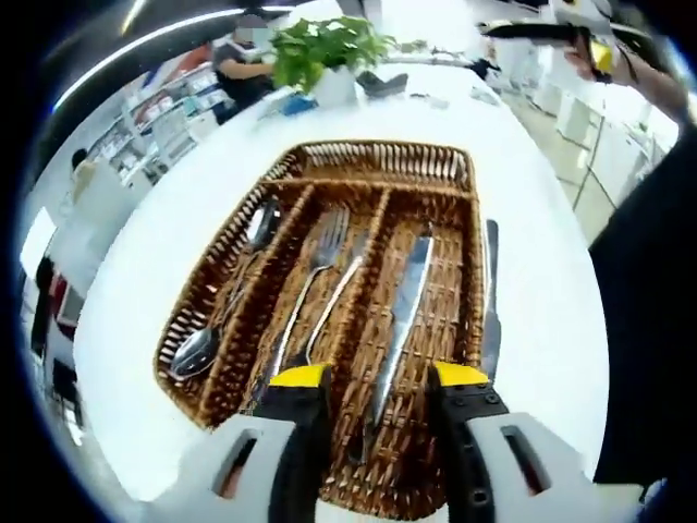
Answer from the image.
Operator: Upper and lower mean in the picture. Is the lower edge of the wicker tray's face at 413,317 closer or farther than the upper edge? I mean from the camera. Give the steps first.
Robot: Normal (right, down, forward): (-0.16, -0.57, -0.81)
Result: Closer
